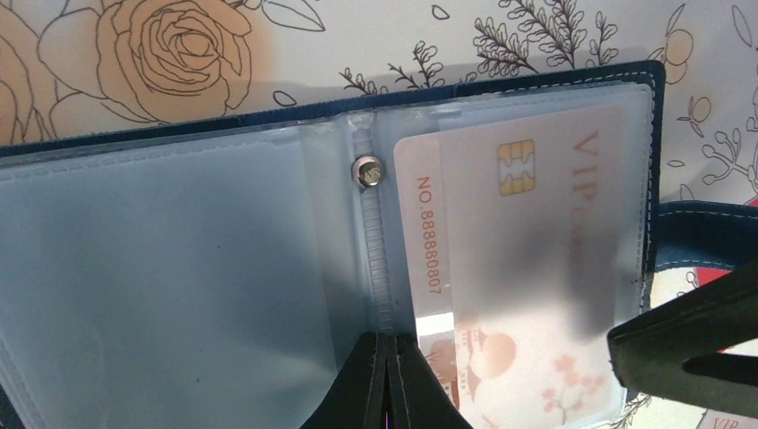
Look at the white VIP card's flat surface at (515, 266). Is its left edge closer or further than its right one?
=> Closer
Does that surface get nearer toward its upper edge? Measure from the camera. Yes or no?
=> Yes
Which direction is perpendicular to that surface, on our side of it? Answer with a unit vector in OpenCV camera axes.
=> (0.23, 0.25, -0.94)
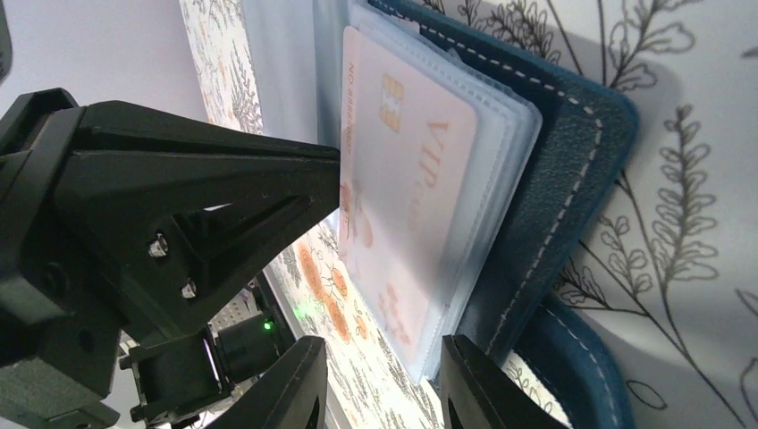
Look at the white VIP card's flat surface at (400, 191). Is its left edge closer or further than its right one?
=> Further
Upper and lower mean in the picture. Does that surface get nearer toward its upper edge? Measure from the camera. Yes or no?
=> Yes
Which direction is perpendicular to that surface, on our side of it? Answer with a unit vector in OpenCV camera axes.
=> (-0.86, 0.29, -0.42)
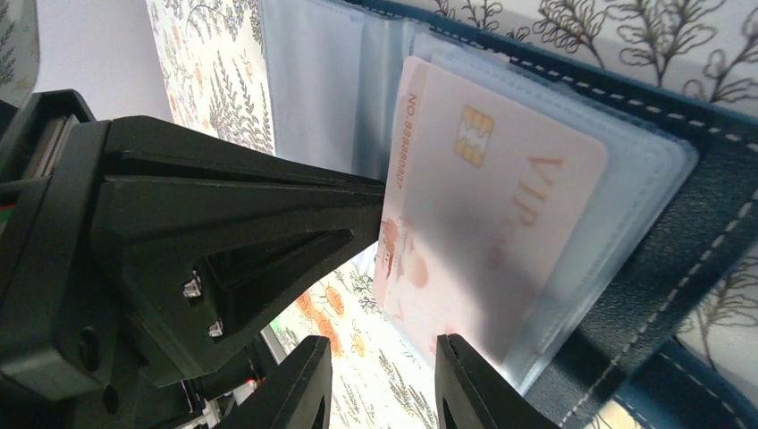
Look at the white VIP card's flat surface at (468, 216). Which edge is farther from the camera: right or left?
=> Left
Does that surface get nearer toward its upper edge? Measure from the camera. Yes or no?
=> Yes
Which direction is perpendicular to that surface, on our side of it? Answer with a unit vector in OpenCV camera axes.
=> (-0.80, 0.27, -0.54)
